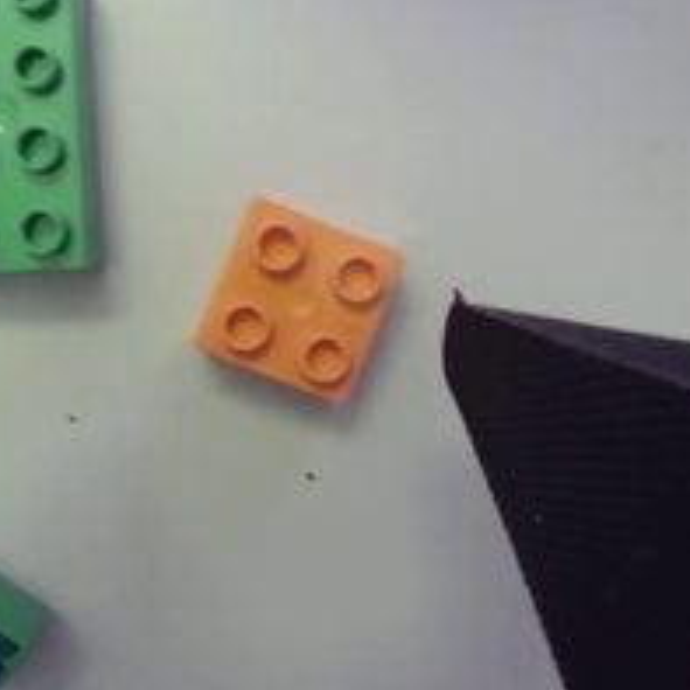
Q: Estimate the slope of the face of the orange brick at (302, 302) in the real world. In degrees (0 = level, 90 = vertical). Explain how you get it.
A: Normal (right, down, forward): (0.13, 0.15, -0.98)
Up: (0.12, 0.12, -0.99)
Result: 2 degrees
